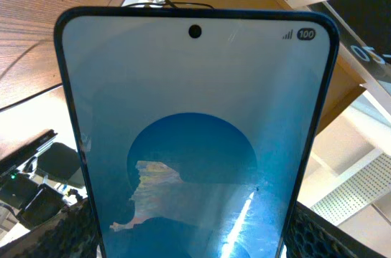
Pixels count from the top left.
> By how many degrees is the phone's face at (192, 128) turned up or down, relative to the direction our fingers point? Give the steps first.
Normal (right, down, forward): (-0.01, 0.41, -0.91)
Fingers: (0.00, -0.44, 0.90)
Result: 2 degrees up
